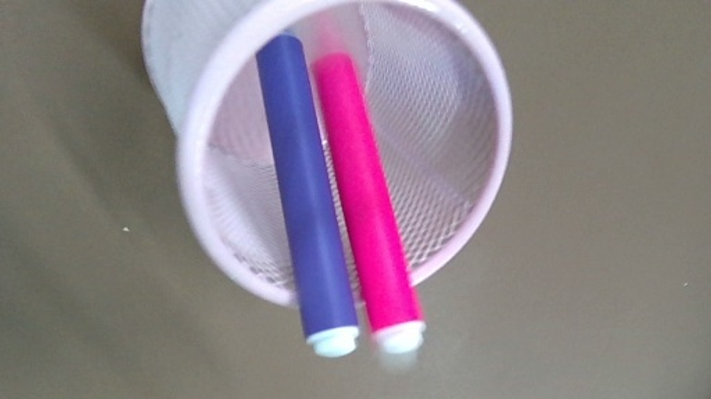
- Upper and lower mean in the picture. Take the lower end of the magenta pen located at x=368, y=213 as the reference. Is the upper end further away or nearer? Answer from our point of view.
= further away
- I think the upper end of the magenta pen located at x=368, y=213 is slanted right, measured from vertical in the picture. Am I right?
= no
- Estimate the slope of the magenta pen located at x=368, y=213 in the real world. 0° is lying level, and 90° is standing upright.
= 59 degrees
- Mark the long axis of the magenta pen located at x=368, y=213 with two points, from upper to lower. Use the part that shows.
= x=330, y=53 and x=401, y=353
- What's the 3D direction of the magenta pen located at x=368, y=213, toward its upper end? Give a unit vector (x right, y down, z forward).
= (-0.18, -0.84, 0.51)
